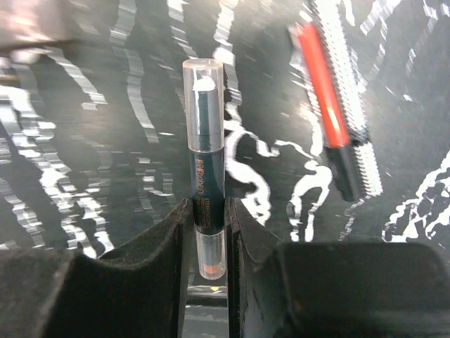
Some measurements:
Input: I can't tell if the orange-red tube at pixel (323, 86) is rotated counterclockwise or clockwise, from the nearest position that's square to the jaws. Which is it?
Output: counterclockwise
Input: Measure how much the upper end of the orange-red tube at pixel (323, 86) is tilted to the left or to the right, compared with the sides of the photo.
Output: to the left by 17 deg
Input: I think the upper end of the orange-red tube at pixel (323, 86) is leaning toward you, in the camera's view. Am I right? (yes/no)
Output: yes
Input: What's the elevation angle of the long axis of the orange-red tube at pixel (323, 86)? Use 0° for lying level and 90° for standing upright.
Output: 2 deg
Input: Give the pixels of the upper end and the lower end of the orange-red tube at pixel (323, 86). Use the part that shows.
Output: (303, 22) and (341, 147)
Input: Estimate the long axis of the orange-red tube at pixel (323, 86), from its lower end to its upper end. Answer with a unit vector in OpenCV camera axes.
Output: x=-0.41, y=-0.84, z=-0.34
